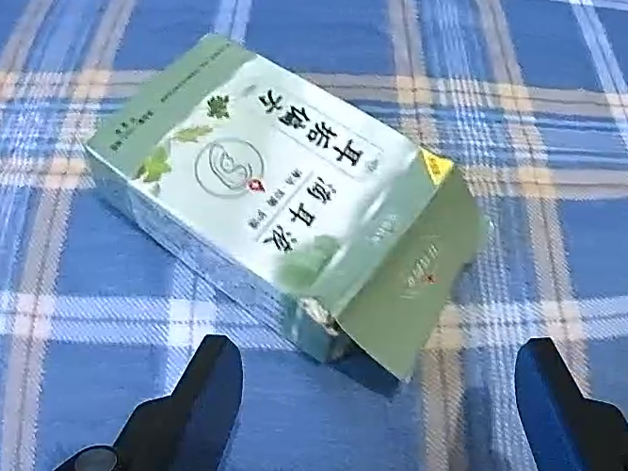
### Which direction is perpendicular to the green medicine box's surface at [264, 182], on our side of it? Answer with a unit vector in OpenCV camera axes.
(0.06, -0.46, -0.89)

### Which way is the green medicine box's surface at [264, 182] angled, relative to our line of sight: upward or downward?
up

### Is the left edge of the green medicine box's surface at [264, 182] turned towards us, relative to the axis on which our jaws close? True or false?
true

